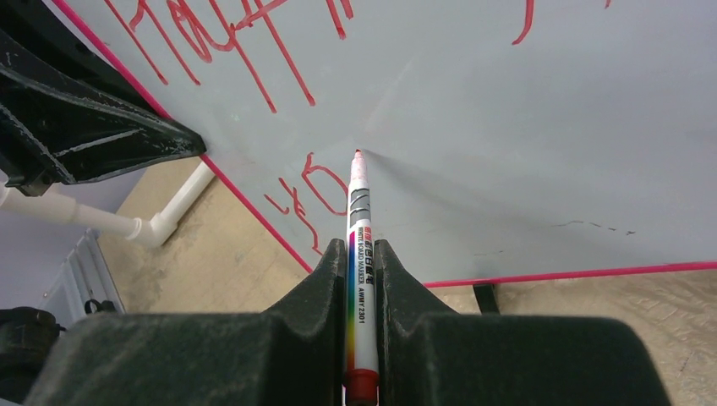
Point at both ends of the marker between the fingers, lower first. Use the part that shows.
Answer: column 362, row 405 and column 358, row 150
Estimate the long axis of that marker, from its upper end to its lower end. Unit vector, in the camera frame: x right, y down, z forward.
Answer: [0.01, 0.52, -0.86]
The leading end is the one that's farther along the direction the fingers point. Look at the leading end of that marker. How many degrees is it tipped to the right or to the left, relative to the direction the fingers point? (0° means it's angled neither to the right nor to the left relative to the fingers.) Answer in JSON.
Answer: {"direction": "left", "degrees": 1}
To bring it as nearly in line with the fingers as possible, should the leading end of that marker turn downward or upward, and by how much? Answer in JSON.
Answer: {"turn": "up", "degrees": 15}
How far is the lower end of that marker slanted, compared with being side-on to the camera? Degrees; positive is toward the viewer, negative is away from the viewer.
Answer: 56
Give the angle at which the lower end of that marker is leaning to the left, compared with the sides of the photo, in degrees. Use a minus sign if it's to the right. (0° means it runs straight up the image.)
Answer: -1
